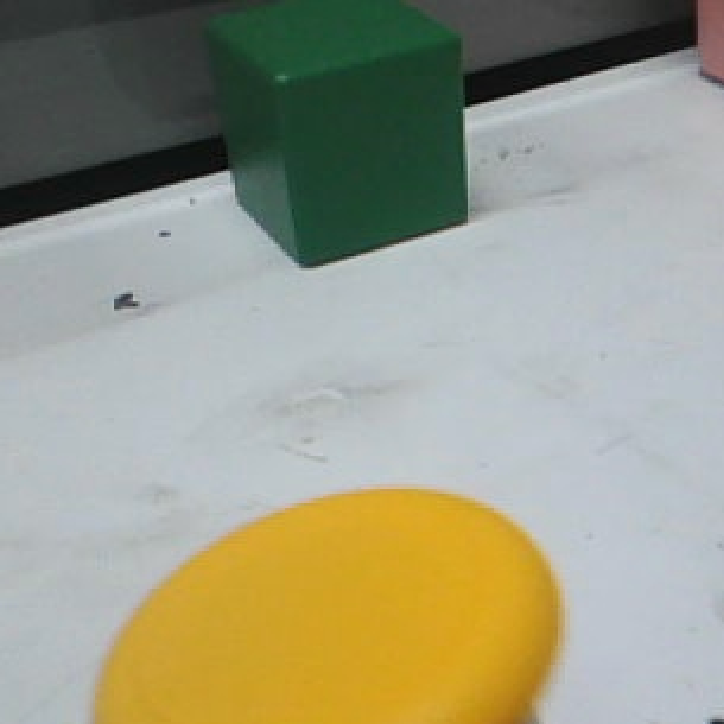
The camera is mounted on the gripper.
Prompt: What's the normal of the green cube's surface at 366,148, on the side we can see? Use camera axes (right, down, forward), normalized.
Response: x=0.42, y=0.47, z=-0.78

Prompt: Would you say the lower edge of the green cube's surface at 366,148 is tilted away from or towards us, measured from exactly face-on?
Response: away

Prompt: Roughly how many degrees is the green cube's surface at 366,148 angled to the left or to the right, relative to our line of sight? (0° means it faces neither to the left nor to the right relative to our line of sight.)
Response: right by 27°

